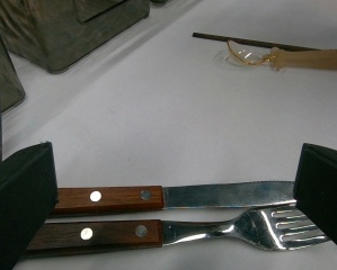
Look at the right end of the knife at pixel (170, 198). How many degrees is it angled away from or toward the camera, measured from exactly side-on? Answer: 14 degrees away
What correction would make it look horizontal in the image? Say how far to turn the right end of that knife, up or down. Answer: turn it 3 degrees down
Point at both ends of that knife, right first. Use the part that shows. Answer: (295, 191) and (51, 203)
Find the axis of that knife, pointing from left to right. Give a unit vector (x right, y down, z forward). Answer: x=0.98, y=-0.01, z=0.20
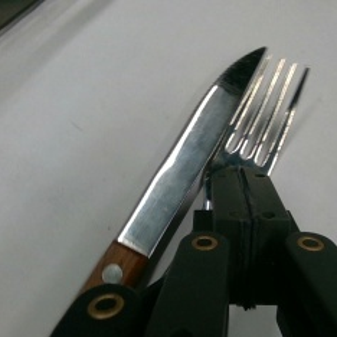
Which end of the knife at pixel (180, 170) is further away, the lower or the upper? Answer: upper
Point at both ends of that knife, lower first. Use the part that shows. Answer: (103, 304) and (255, 42)
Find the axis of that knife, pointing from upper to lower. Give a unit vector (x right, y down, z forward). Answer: x=-0.48, y=0.82, z=-0.32
